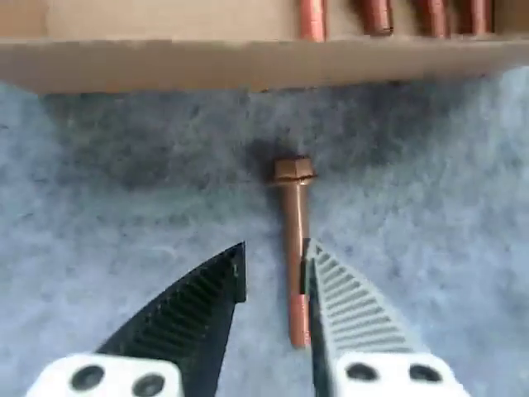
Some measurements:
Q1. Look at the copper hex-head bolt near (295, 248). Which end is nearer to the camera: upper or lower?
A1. Upper

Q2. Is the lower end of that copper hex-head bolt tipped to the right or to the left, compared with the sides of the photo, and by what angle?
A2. 1 degree right

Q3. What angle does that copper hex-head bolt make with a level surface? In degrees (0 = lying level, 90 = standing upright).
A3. 3 degrees

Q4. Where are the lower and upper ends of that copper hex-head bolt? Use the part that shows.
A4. (298, 347) and (293, 157)

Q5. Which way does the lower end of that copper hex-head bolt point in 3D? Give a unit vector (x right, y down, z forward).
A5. [0.04, 0.98, 0.19]

